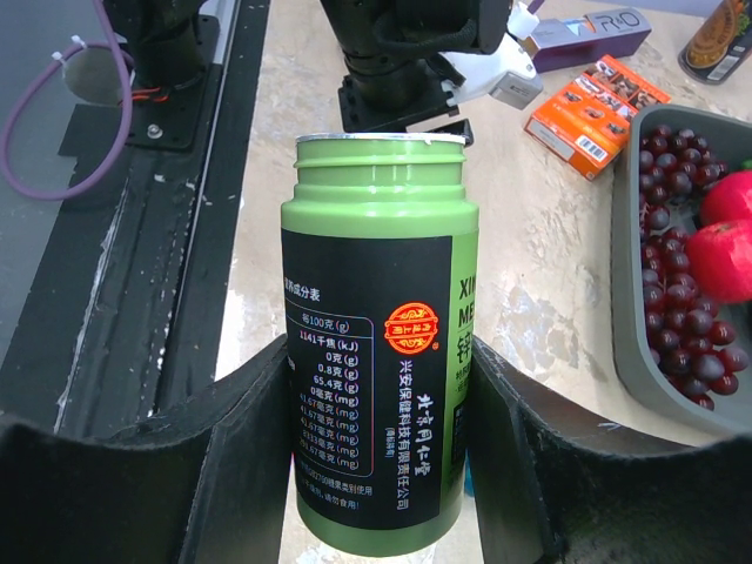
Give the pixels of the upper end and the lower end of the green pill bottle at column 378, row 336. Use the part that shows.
column 377, row 134 and column 379, row 556
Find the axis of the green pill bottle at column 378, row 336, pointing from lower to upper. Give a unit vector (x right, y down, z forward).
[-0.01, -0.98, -0.19]
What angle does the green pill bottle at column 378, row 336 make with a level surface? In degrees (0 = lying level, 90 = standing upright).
38°
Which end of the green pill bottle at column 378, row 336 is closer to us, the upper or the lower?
Upper
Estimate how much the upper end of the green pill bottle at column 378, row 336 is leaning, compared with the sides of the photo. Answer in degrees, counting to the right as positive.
0
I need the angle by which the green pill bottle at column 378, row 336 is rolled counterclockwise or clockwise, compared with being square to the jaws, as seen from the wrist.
0°
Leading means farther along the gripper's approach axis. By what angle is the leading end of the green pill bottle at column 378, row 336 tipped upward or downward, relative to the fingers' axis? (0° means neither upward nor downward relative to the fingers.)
52° up
